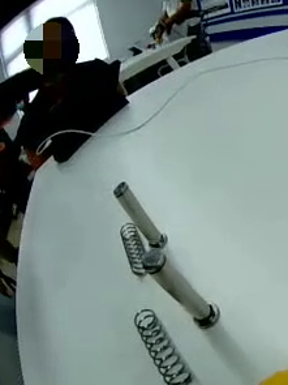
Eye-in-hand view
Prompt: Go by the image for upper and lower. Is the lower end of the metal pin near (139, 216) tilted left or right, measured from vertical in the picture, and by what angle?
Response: right by 36 degrees

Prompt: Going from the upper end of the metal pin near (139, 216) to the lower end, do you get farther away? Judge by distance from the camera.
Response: yes

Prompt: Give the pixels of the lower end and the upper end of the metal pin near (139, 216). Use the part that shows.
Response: (162, 246) and (117, 185)

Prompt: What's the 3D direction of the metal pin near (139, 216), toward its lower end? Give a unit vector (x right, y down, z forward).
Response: [0.51, 0.71, 0.48]

